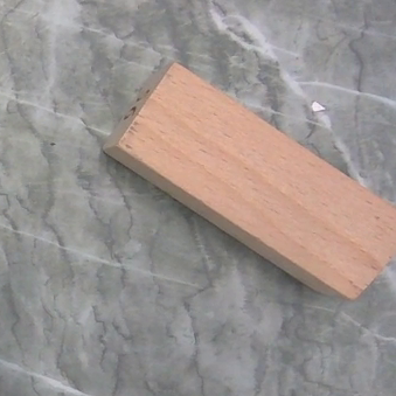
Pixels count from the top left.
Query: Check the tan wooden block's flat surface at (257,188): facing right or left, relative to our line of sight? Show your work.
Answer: Normal (right, down, forward): x=0.41, y=0.05, z=-0.91
Result: Right
